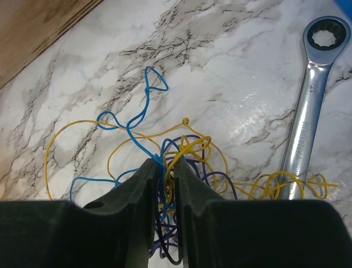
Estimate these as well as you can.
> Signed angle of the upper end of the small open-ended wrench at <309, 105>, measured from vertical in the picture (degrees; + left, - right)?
-13
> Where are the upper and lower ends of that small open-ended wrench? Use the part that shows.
<330, 16> and <291, 182>
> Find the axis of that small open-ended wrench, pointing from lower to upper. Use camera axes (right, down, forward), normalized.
(0.23, -0.97, 0.01)
